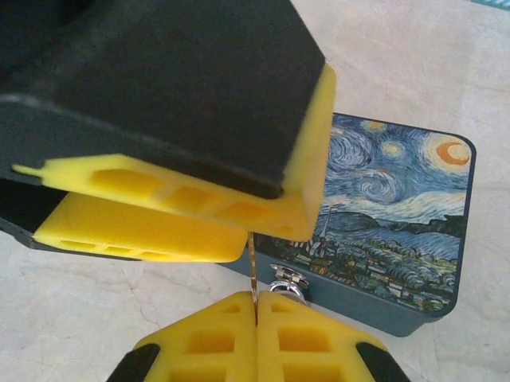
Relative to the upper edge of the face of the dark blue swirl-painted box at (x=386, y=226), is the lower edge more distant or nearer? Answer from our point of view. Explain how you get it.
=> Normal (right, down, forward): [-0.17, -0.55, -0.82]
Result: Nearer
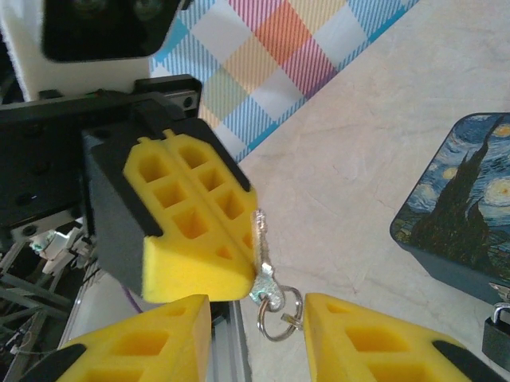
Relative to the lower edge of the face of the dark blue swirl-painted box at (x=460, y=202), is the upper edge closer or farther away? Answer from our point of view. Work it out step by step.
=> Normal (right, down, forward): [-0.67, -0.56, -0.50]
Result: Farther away
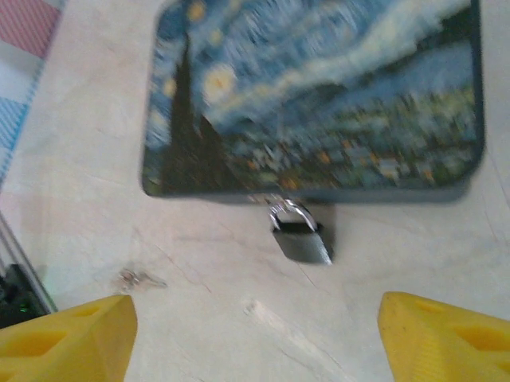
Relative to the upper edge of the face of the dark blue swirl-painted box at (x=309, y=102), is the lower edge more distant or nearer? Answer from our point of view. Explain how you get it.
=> Normal (right, down, forward): [-0.55, -0.13, -0.83]
Result: Nearer
